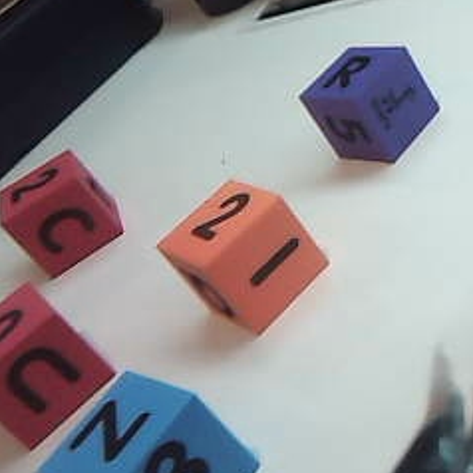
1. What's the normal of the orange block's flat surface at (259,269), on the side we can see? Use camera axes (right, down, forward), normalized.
(0.45, 0.24, -0.86)
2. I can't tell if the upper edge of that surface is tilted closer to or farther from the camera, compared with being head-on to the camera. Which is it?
Closer to the camera.
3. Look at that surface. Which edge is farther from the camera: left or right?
The right edge.
